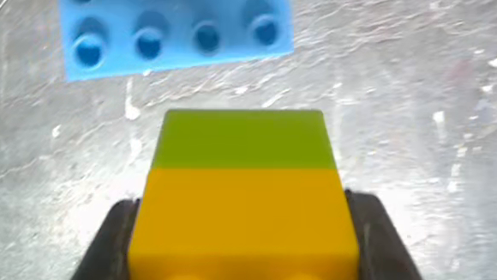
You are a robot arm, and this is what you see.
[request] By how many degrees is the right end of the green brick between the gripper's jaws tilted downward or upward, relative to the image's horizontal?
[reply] upward by 1°
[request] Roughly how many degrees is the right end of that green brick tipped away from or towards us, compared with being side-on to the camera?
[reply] away from us by 5°
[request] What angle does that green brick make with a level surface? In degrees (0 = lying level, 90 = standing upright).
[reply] 1°
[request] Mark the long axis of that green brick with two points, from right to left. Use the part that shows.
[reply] 333,137 and 153,142
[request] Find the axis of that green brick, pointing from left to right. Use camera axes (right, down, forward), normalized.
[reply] x=1.00, y=-0.02, z=0.09
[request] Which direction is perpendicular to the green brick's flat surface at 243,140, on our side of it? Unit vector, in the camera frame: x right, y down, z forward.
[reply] x=0.03, y=-0.86, z=-0.51
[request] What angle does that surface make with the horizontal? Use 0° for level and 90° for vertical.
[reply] 81°
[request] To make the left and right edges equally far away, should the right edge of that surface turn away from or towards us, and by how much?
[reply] turn it towards us by 3°
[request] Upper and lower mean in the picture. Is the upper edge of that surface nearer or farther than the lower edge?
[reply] farther
